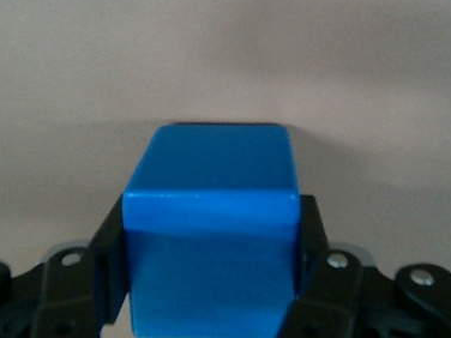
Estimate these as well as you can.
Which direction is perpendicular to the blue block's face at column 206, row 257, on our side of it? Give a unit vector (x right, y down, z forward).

x=-0.03, y=0.42, z=-0.91

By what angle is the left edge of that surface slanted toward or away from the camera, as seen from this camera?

4 degrees away from the camera

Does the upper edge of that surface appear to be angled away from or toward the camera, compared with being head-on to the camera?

Toward the camera

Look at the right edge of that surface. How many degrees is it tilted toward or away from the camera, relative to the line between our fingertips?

1 degree away from the camera

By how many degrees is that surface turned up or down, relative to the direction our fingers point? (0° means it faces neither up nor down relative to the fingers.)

4 degrees down

